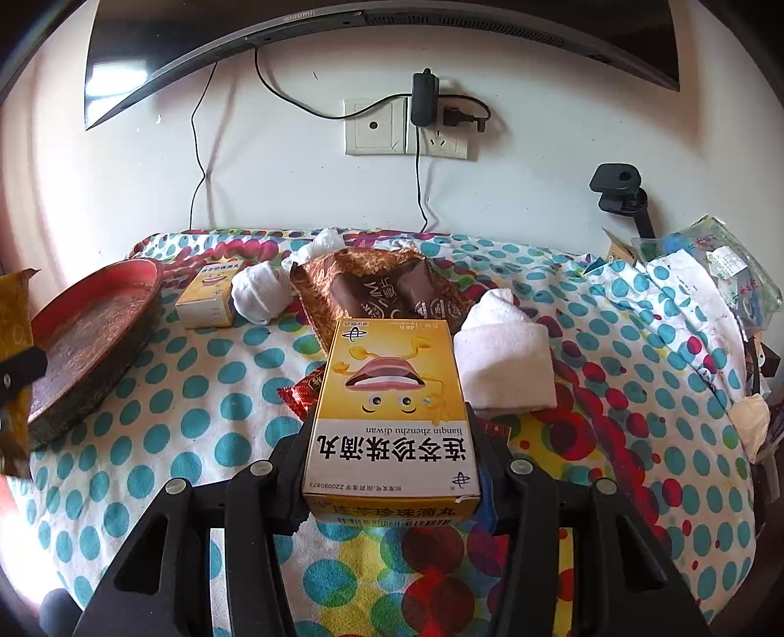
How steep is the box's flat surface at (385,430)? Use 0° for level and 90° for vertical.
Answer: 1°
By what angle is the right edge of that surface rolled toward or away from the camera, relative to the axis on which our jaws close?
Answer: 1° toward
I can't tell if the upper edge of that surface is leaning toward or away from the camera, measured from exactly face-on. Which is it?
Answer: away
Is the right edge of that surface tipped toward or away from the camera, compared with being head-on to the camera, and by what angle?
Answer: 1° toward
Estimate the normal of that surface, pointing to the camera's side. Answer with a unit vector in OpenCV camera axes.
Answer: x=0.00, y=-0.81, z=-0.59
